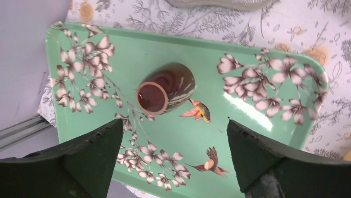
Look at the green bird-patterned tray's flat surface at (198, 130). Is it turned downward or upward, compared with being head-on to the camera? down
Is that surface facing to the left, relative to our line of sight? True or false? true
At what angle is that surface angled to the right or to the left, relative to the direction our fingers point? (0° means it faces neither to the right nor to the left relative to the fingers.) left by 20°
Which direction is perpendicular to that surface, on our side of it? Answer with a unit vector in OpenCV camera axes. (-0.30, 0.29, -0.91)
